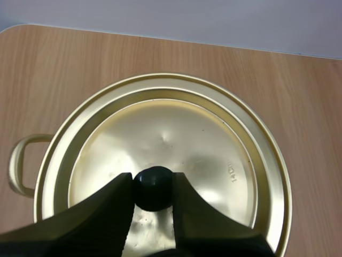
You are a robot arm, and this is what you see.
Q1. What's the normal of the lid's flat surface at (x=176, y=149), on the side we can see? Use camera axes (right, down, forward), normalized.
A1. (-0.05, -0.17, -0.98)

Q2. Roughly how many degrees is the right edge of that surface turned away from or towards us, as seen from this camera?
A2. 1° towards

